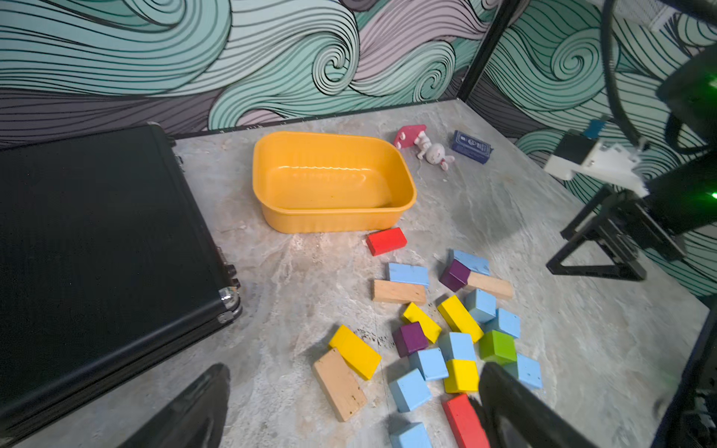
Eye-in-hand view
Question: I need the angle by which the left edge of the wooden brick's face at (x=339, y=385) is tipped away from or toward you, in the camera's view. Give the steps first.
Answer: Normal (right, down, forward): (0.19, -0.59, -0.78)
Result: toward me by 7 deg

